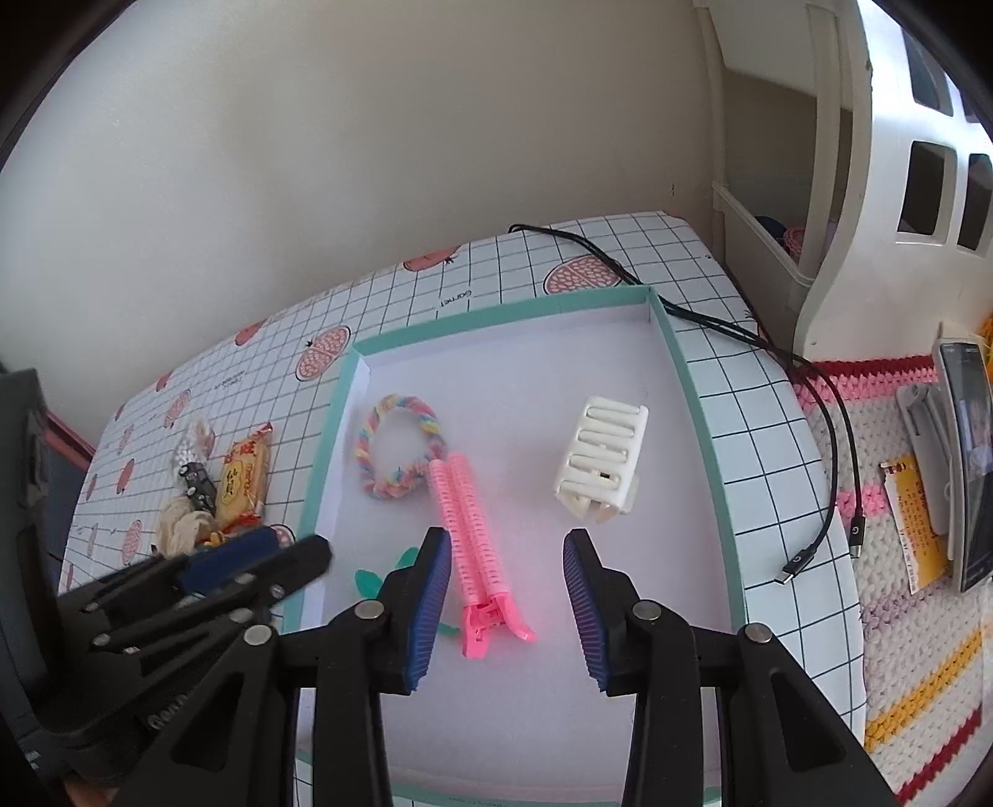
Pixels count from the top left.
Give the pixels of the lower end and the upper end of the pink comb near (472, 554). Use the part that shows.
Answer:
(501, 652) and (447, 453)
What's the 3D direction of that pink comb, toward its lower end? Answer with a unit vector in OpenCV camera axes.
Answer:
[0.27, 0.73, -0.64]
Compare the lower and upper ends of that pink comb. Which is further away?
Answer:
the upper end
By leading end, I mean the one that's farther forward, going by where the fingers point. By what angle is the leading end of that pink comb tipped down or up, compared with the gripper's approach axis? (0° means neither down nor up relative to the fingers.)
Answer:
up by 39°
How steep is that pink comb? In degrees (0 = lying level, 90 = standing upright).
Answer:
1°
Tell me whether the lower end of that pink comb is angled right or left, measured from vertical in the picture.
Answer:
right
